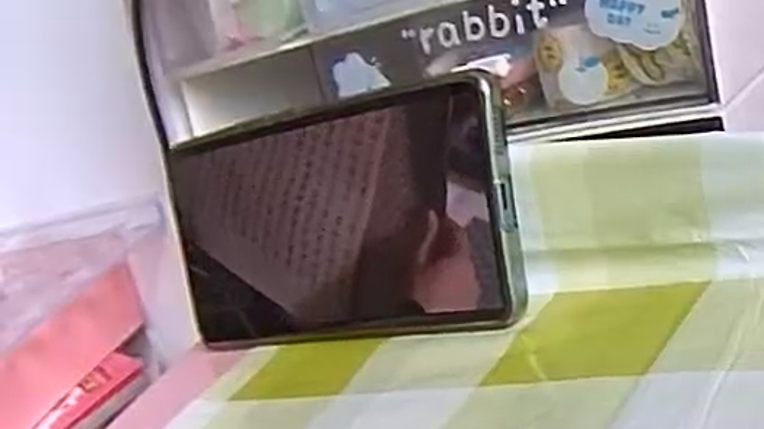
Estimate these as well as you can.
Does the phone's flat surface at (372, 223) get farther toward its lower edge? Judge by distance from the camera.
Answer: yes
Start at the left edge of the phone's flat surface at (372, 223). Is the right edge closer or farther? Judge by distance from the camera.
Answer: closer
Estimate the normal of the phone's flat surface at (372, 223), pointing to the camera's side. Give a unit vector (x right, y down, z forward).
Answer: (-0.64, 0.18, -0.75)
